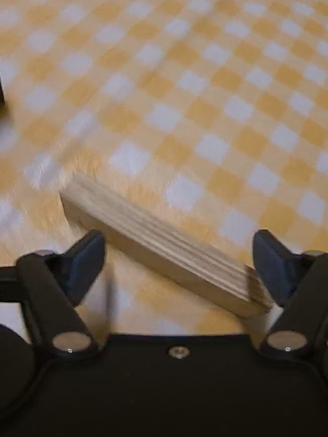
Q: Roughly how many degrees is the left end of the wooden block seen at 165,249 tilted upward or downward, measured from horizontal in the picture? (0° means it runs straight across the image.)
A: upward by 31 deg
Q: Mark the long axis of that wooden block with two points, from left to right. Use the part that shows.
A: 63,184 and 271,308
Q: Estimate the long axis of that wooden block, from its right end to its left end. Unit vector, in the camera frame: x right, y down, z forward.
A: [-0.85, -0.52, 0.02]
